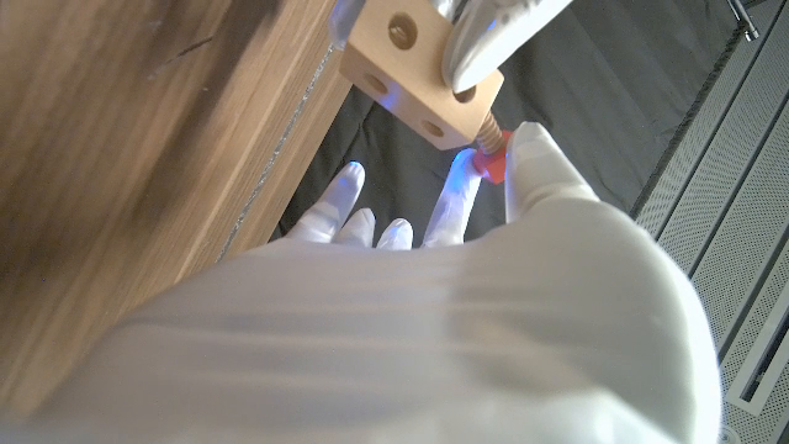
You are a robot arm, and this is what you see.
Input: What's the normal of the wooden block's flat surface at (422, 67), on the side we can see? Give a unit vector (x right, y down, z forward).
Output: x=0.22, y=0.12, z=-0.97
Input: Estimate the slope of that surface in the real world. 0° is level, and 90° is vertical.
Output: 87°
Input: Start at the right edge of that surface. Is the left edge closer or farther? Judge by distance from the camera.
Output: closer
